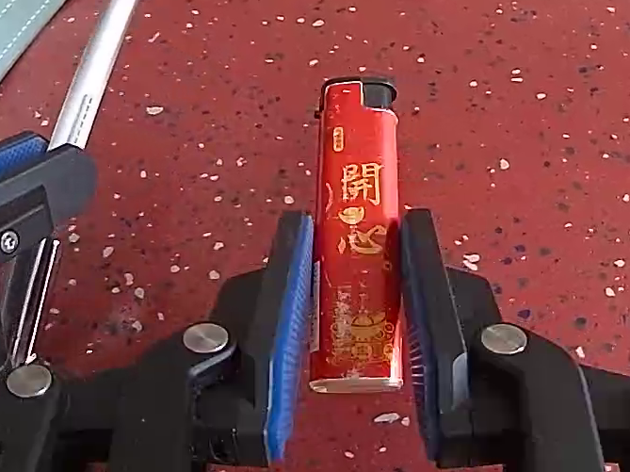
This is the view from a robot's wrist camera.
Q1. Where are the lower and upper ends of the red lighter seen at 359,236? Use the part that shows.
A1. 354,392 and 362,78

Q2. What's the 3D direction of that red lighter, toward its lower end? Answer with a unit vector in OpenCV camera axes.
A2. (-0.06, 0.91, -0.41)

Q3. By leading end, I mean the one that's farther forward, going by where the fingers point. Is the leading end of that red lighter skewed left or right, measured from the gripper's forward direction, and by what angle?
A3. 2 degrees right

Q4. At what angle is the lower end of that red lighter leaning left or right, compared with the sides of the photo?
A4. 1 degree left

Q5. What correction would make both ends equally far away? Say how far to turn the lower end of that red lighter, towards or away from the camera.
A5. Turn it 27 degrees away from the camera

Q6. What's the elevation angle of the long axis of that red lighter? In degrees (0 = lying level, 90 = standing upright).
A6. 4 degrees

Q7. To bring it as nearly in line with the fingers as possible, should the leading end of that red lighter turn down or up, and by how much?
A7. Turn it 35 degrees down

